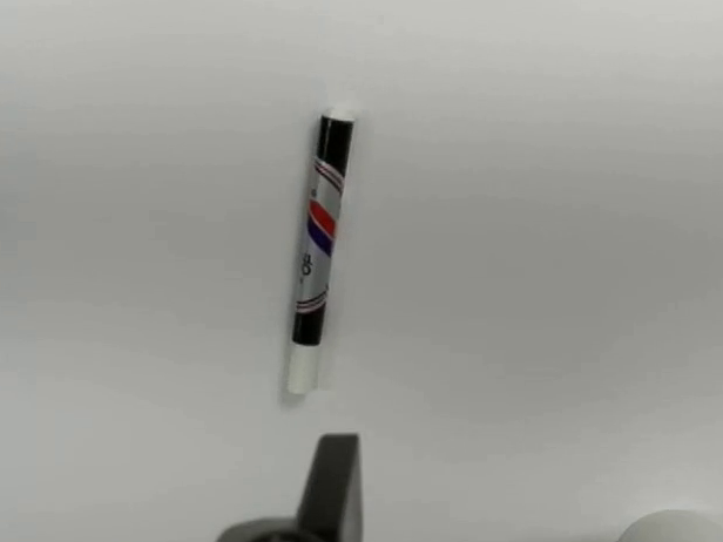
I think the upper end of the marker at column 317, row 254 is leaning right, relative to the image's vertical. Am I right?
yes
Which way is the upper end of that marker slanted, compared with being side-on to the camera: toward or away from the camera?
toward
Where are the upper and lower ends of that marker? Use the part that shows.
column 337, row 109 and column 297, row 394
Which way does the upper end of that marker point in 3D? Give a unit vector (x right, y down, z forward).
[0.16, -0.95, -0.25]
